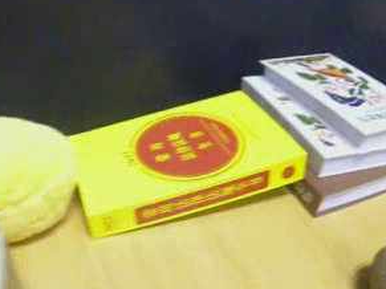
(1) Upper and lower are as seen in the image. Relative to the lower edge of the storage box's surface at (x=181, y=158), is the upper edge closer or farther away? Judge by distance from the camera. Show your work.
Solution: Normal (right, down, forward): [-0.06, -0.79, -0.61]
Result: farther away
